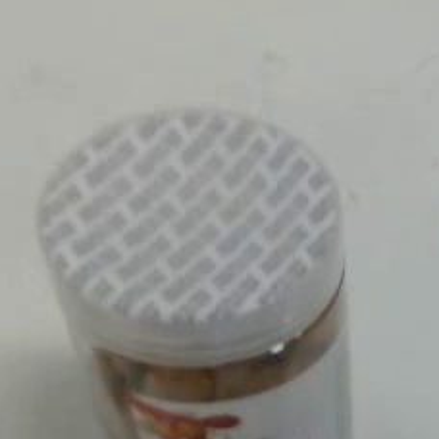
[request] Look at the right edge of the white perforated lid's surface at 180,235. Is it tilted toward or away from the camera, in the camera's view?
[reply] Toward
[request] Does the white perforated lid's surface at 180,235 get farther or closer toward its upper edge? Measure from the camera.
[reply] Farther
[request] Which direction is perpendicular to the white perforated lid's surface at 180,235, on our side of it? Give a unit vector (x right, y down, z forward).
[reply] x=-0.08, y=-0.68, z=-0.73
